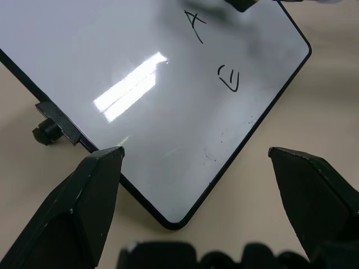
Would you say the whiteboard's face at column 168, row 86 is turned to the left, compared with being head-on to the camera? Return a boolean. False
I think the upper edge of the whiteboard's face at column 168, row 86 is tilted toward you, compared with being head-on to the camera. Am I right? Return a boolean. False
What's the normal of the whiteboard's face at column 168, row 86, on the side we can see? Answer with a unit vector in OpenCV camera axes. [0.42, -0.18, -0.89]
